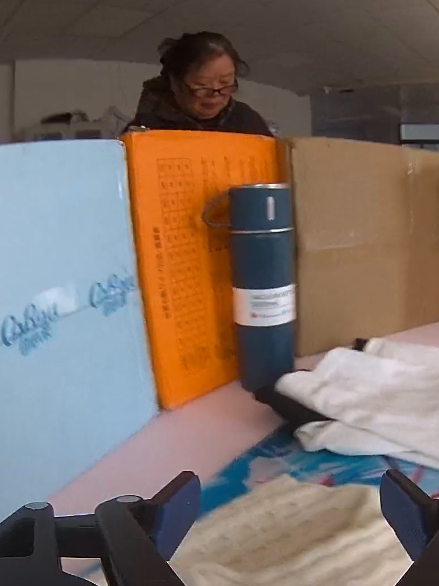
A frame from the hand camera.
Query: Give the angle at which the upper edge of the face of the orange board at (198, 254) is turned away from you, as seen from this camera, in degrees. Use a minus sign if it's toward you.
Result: -1
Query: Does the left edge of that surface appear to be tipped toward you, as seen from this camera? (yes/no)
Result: yes
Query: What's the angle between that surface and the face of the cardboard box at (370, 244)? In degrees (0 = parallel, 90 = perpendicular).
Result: 19 degrees
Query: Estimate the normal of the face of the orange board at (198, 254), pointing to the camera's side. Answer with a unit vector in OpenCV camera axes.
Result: (0.65, 0.08, -0.75)
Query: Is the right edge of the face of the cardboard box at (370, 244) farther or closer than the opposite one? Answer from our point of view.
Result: farther
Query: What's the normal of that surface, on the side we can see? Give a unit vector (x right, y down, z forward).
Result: (0.38, 0.16, -0.91)
